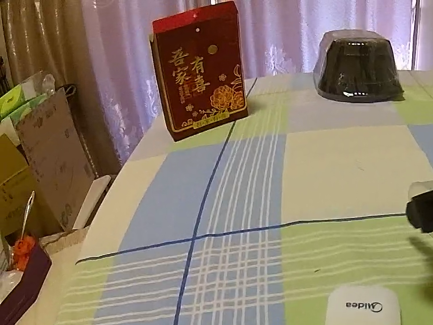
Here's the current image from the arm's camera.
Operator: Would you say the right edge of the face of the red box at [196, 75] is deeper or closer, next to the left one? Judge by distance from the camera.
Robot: deeper
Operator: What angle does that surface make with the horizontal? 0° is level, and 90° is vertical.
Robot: 90 degrees
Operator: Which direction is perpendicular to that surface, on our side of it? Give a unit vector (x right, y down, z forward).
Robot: [0.30, 0.35, -0.89]
